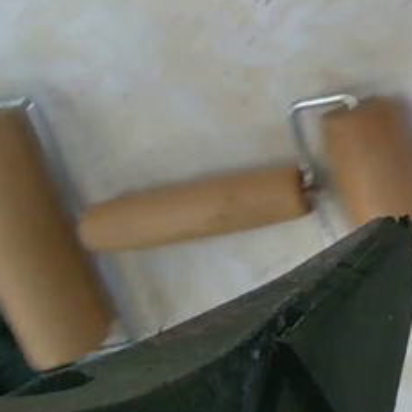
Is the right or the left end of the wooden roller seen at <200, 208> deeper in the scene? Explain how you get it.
Ends: left <78, 230>; right <308, 189>
Axis, right to left (right, down, forward): [-0.86, 0.15, 0.49]
Result: left
